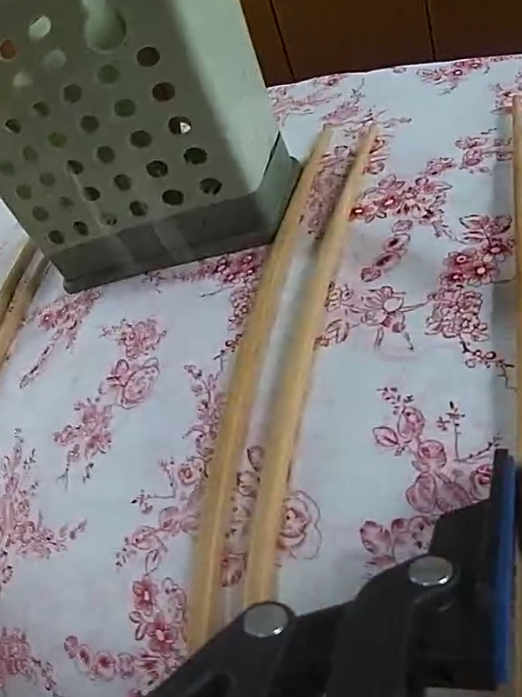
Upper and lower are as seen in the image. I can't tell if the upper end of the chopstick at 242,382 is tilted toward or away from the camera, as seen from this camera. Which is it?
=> away
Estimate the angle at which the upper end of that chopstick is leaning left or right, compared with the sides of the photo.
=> 14 degrees right
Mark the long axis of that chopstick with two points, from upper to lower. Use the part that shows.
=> 331,125 and 200,649
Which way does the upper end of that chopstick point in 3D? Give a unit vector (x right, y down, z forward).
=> (0.23, -0.81, 0.55)
